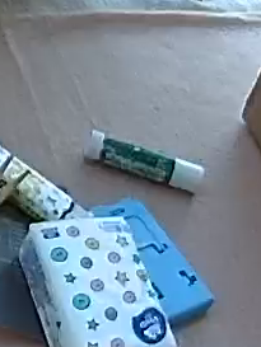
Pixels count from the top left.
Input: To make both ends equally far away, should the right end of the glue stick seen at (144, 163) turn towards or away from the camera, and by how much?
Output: turn it 10° towards the camera
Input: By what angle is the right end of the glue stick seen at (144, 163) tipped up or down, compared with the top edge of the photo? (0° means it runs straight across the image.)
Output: 18° down
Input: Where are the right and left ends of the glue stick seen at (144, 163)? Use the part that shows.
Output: (202, 182) and (86, 144)
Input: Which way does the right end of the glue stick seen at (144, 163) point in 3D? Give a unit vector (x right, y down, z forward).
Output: (0.94, 0.29, 0.15)
